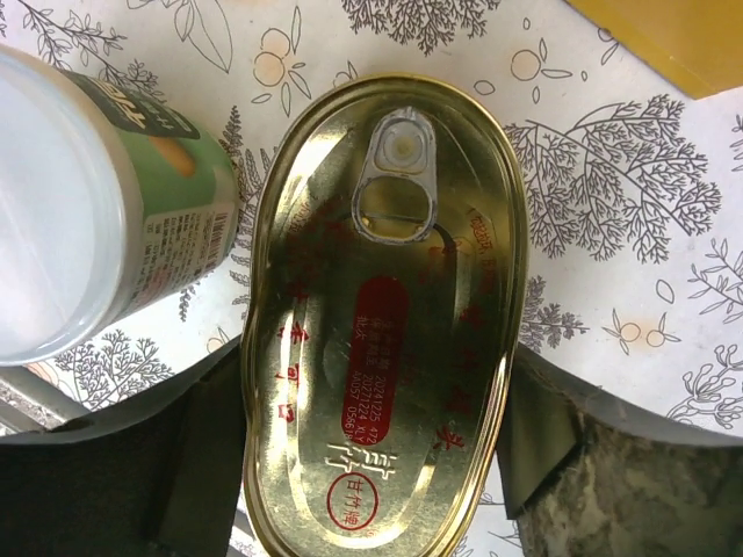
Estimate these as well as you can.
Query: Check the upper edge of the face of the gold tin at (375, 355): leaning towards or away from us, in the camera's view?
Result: Towards.
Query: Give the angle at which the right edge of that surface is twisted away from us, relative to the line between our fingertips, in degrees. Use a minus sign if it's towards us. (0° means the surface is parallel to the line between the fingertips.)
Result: -4
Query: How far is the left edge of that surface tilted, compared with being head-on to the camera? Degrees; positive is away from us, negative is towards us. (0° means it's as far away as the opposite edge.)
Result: 5
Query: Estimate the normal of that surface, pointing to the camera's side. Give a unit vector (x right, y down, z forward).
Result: (-0.09, 0.11, -0.99)
